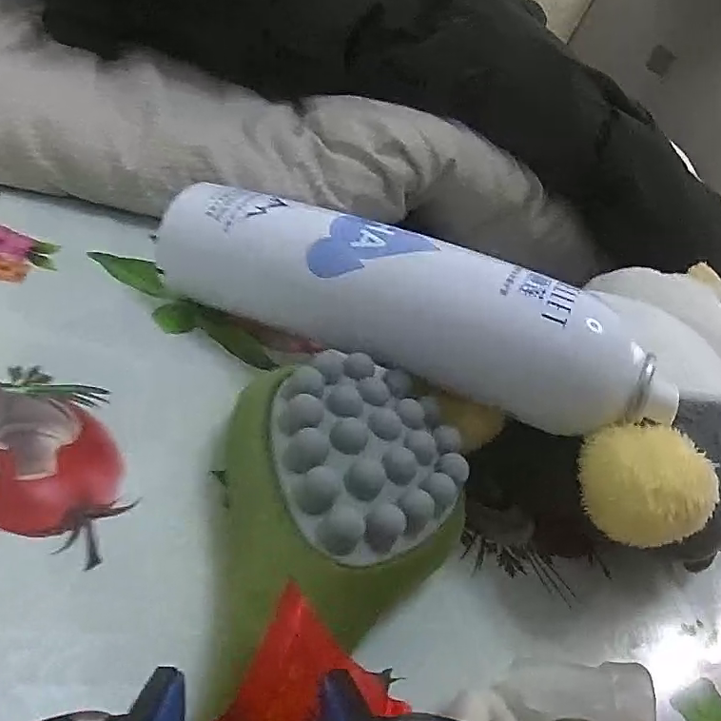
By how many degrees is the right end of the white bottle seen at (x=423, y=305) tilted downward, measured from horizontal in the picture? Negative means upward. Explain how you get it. Ends: right (x=676, y=407); left (x=159, y=228)
Result: 19
